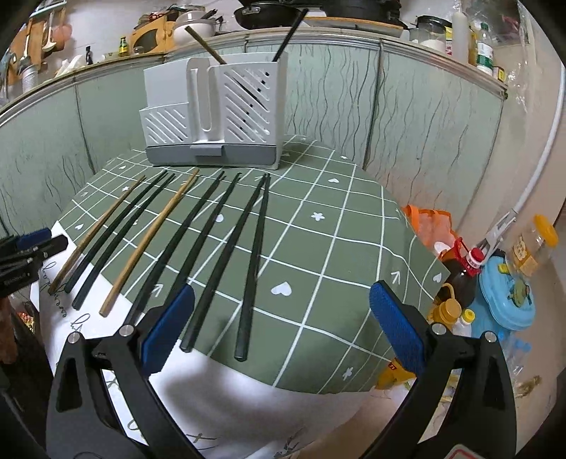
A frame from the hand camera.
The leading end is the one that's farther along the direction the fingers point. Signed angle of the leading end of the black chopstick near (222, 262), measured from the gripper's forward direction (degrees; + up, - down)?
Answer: 27
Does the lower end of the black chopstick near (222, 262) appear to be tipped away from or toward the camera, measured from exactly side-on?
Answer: toward the camera
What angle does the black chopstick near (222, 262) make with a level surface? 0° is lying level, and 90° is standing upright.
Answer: 1°
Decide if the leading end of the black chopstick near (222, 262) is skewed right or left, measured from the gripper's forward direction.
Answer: right
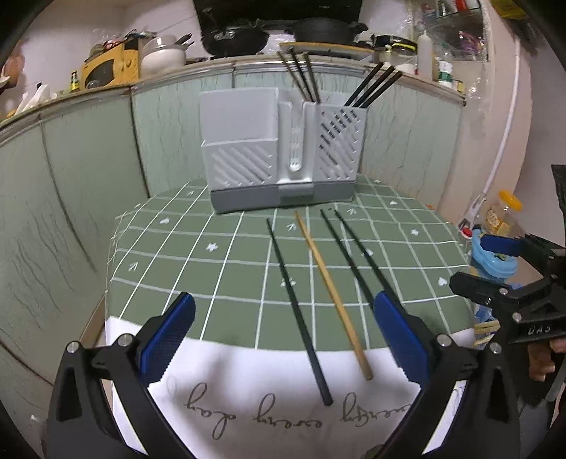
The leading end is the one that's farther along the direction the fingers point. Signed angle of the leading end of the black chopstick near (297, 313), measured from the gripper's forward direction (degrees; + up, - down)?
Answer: 23
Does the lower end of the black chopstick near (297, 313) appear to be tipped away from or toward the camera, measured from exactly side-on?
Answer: toward the camera
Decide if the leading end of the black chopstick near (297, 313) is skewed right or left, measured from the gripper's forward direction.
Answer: left
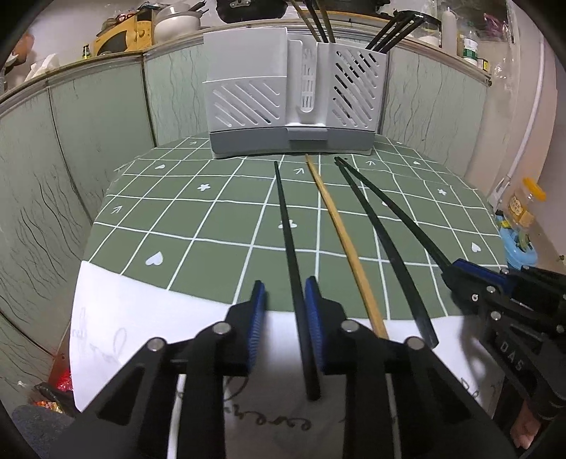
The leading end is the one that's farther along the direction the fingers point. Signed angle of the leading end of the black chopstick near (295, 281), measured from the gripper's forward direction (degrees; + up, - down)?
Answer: 28
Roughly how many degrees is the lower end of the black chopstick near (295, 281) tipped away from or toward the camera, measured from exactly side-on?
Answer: toward the camera by 48°
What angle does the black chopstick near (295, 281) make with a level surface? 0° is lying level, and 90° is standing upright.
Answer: 0°
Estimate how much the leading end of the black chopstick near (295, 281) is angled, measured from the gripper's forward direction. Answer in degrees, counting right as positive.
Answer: -6
